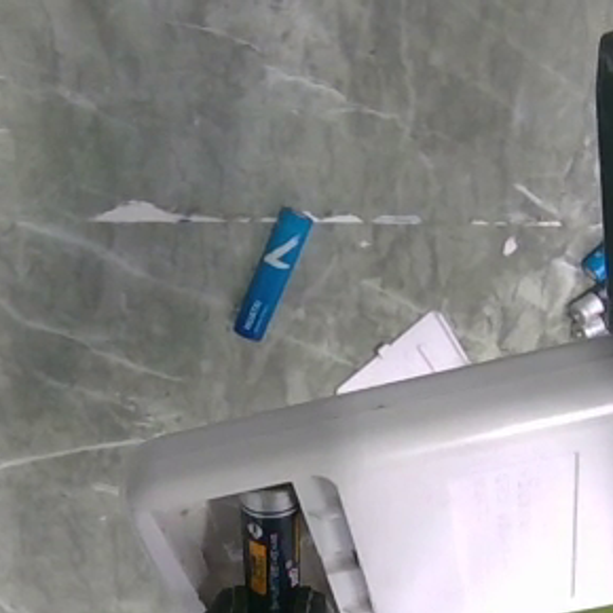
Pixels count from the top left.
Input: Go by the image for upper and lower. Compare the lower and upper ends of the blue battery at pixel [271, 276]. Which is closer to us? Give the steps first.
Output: Ends: upper [299, 212]; lower [244, 337]
Axis, lower to upper (right, down, forward): [0.42, -0.87, -0.25]
Result: upper
